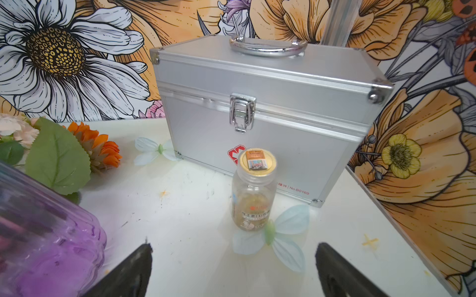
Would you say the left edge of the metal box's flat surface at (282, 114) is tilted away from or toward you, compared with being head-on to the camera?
away
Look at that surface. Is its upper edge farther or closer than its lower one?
closer
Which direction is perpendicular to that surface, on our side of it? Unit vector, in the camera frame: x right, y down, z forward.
[-0.37, 0.56, -0.75]
